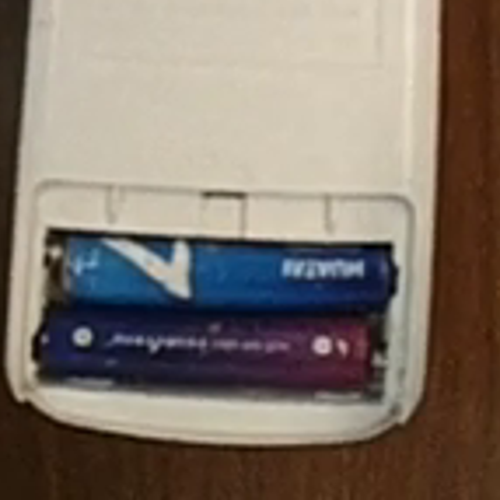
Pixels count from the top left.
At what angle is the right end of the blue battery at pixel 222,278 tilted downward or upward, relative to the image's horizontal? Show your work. Ends: right 396,279; left 49,268
Result: Downward by 2°.
